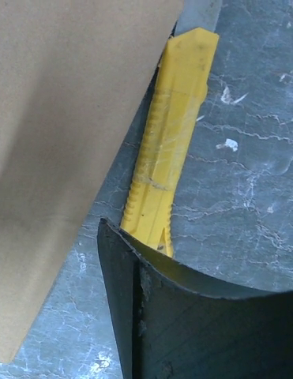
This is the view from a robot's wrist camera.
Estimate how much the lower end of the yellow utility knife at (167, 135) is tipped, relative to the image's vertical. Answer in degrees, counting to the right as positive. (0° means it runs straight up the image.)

-14

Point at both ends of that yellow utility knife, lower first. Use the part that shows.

(139, 248) and (199, 0)

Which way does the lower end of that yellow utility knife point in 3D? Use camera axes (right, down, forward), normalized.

x=-0.21, y=0.94, z=0.28

